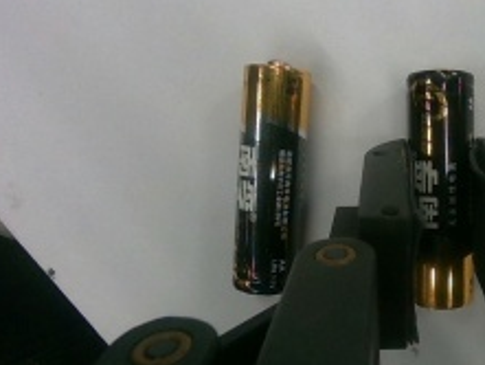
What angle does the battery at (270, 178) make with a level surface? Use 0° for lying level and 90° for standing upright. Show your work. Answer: Ends: upper (280, 62); lower (260, 293)
Axis, lower to upper (right, down, forward): [0.08, -0.99, -0.09]
Up: [-0.40, 0.08, -0.91]
Result: 2°
